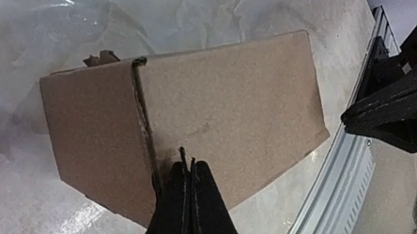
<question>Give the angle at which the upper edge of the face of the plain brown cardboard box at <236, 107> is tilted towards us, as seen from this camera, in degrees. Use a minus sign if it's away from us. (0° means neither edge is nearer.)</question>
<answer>-3</answer>
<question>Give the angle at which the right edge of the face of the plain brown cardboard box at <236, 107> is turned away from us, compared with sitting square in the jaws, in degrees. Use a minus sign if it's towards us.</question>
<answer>39</answer>
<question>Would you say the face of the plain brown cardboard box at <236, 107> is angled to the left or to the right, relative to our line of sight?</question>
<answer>Right</answer>
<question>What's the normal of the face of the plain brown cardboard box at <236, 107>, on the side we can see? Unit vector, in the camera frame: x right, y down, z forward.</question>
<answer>(0.67, 0.00, -0.74)</answer>
